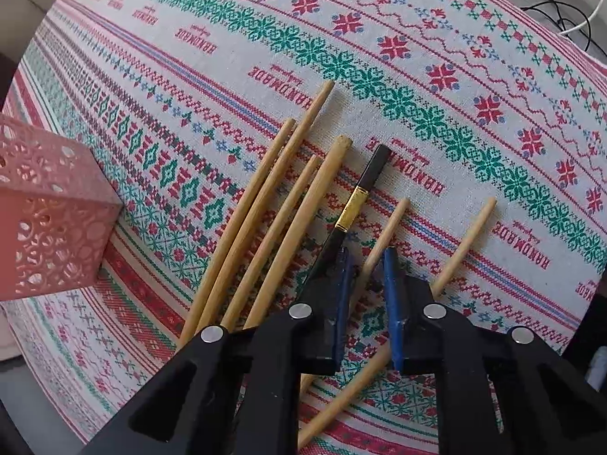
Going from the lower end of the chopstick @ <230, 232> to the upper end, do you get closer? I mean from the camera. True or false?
true

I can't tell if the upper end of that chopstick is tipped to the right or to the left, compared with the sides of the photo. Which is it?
to the right

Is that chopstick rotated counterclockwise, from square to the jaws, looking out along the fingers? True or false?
false

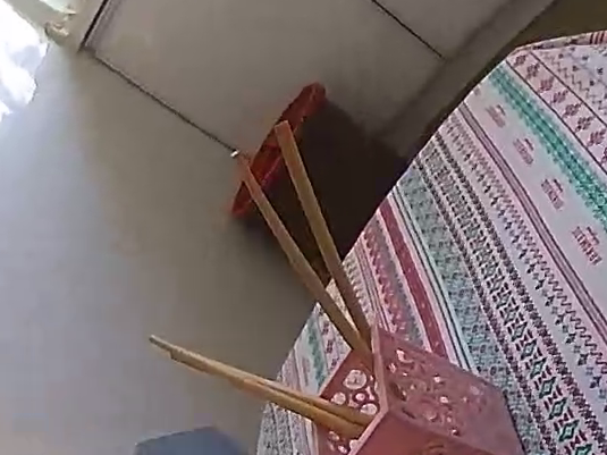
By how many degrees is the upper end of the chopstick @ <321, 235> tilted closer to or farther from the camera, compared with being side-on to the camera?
closer to the camera by 7 degrees

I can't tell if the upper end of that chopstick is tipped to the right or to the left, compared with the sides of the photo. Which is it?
to the left

